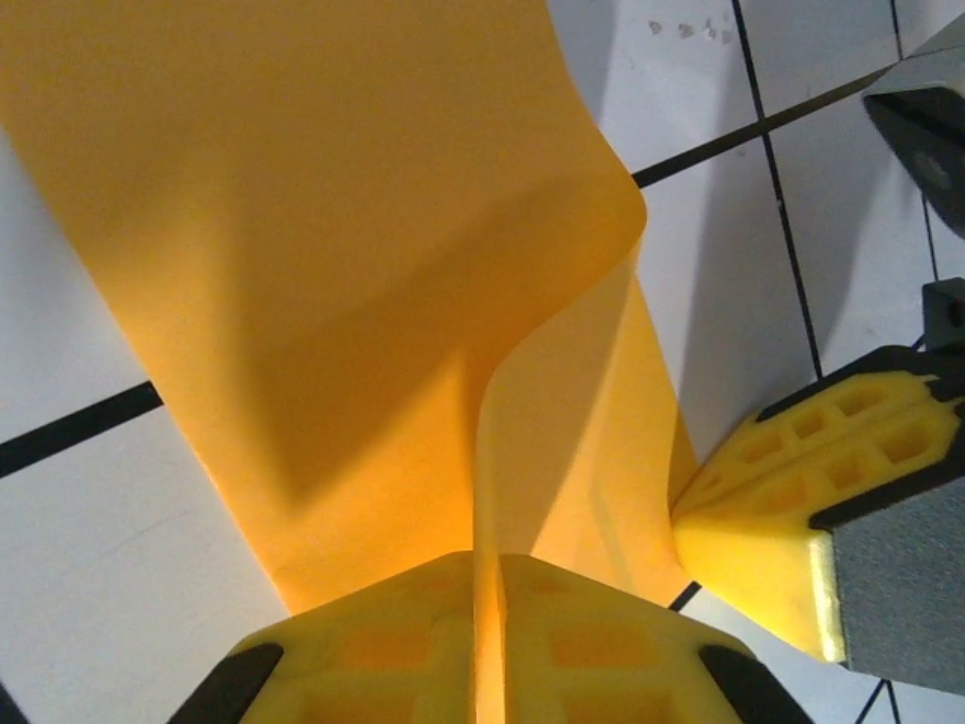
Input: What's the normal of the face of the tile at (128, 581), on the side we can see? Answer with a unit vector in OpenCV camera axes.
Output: x=0.57, y=0.01, z=-0.82
